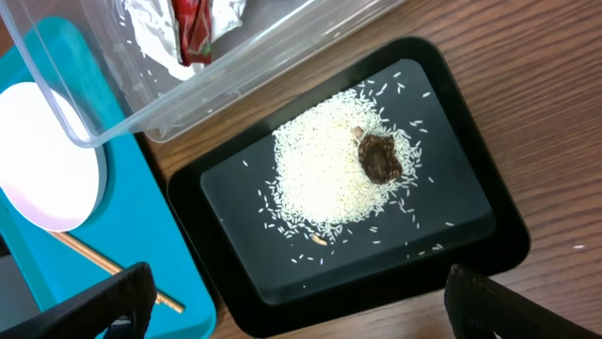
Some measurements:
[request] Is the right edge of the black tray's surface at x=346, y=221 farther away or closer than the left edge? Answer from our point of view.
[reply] Closer.
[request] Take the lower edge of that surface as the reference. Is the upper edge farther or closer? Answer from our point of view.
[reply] Closer.
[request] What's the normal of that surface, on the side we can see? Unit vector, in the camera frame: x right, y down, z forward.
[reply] [-0.29, 0.22, -0.93]
